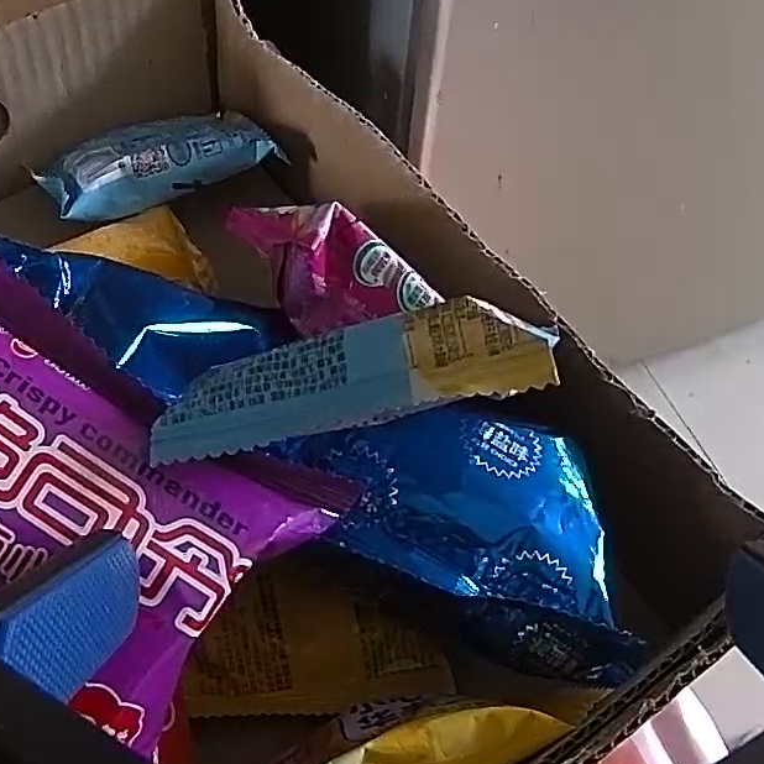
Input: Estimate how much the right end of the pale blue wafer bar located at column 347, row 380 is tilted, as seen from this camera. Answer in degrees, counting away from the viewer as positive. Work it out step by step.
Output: Ends: right column 552, row 327; left column 142, row 431
Axis, left to right (right, down, forward): x=0.96, y=-0.24, z=-0.16
Result: -12
